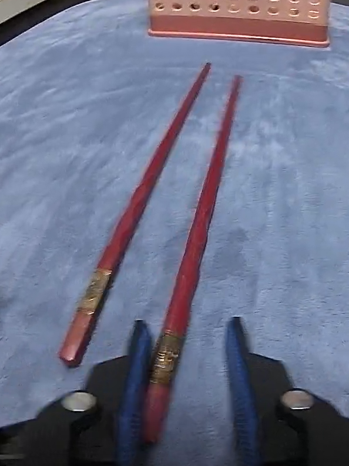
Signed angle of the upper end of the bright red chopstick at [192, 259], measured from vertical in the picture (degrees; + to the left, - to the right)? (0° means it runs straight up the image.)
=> -14
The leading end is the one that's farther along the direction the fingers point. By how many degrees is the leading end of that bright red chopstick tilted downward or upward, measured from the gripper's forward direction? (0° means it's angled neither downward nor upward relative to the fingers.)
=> upward by 37°
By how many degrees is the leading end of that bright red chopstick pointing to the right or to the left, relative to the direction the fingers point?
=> to the right by 15°
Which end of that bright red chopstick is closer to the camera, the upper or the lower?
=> the lower end
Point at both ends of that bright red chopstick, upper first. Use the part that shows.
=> [238, 76] and [145, 441]
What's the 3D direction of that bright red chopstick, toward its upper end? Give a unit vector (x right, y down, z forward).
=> x=0.23, y=-0.75, z=0.61
